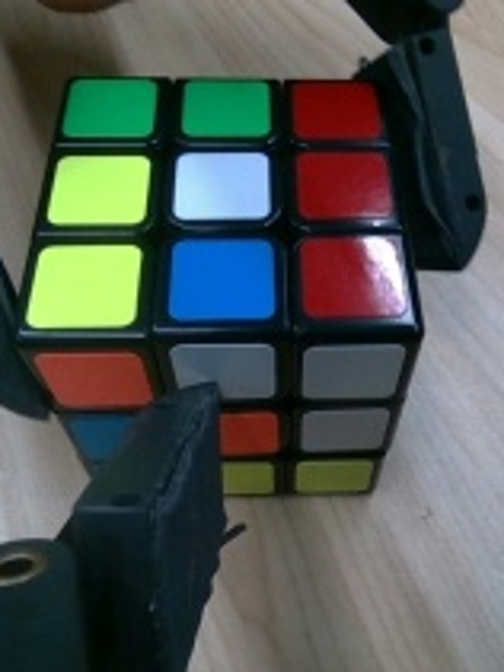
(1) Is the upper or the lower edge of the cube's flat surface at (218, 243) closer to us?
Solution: lower
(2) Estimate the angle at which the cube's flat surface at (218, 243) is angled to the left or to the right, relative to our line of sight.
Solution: 5 deg left
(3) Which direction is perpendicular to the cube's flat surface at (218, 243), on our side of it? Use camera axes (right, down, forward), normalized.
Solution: [-0.04, -0.55, -0.83]
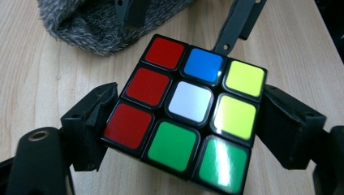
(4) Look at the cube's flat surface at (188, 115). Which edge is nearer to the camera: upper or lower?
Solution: lower
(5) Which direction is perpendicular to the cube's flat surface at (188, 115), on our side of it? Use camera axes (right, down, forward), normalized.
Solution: [-0.01, -0.38, -0.92]
